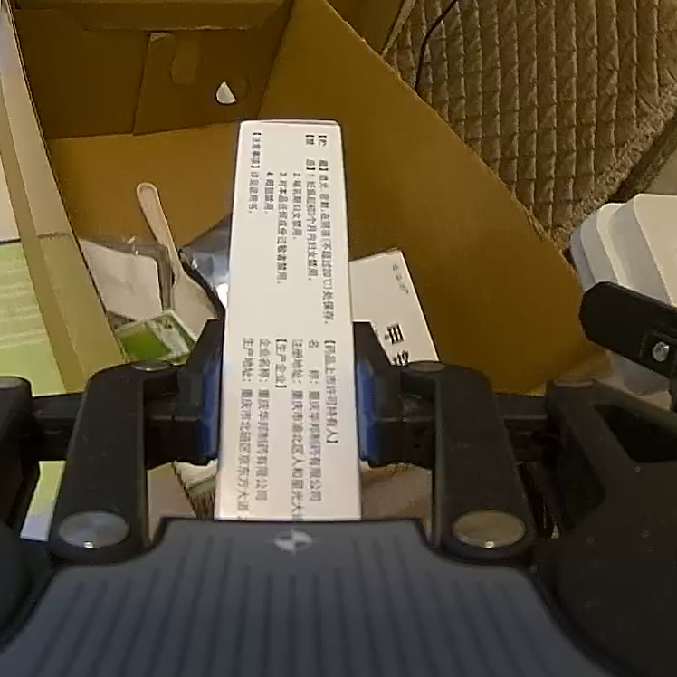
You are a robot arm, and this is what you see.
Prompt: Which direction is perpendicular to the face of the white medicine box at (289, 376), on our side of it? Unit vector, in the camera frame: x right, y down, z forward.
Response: x=0.06, y=-0.42, z=-0.90

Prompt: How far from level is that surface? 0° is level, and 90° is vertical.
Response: 20 deg

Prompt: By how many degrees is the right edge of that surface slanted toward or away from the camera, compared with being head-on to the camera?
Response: 0 deg

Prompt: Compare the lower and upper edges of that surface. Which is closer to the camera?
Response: Lower

